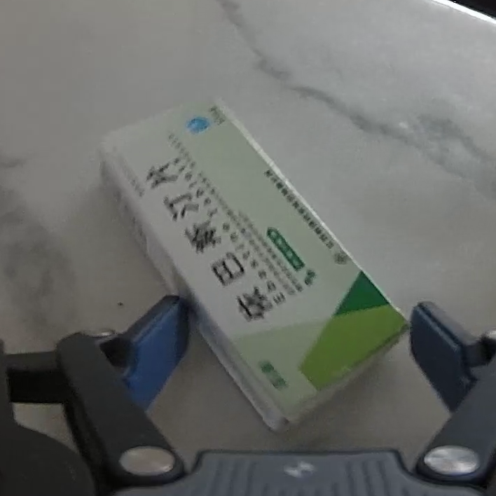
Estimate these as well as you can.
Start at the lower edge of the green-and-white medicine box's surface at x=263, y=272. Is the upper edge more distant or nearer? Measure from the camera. more distant
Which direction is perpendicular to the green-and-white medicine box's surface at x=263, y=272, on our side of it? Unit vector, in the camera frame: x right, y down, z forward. x=-0.02, y=-0.53, z=-0.85
